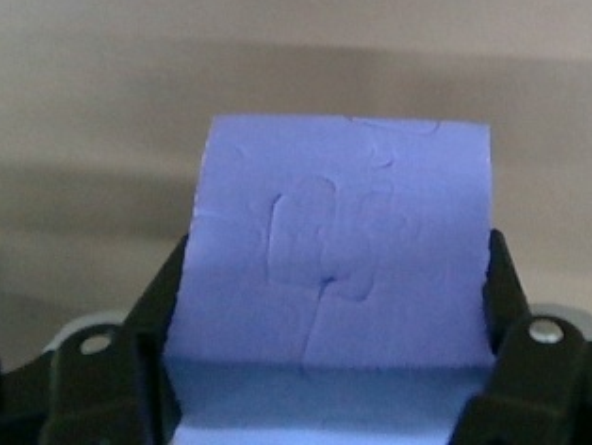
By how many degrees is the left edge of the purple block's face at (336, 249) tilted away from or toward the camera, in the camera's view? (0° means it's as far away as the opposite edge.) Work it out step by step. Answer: Normal (right, down, forward): x=-0.09, y=-0.57, z=-0.82
Result: 4 deg away from the camera.
